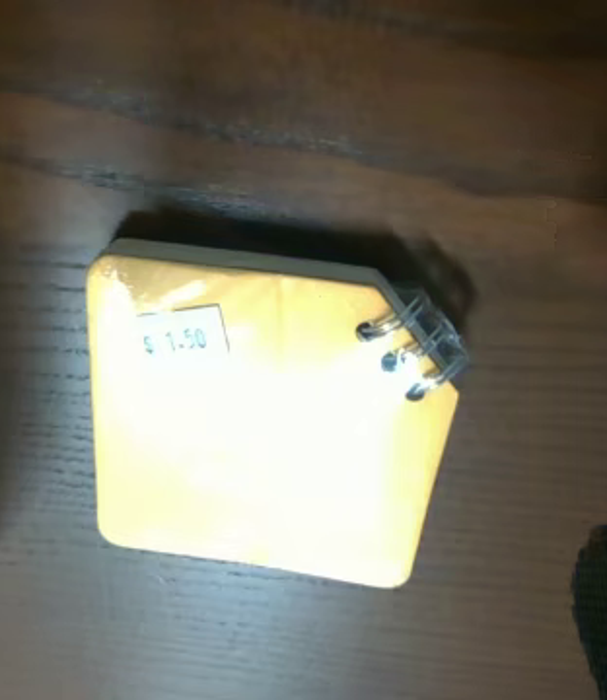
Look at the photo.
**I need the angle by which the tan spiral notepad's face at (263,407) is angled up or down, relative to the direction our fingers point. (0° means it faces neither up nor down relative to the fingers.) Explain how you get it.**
Normal (right, down, forward): x=-0.06, y=0.46, z=-0.89
Fingers: x=-0.05, y=-0.42, z=0.91
Result: Down by 3 degrees

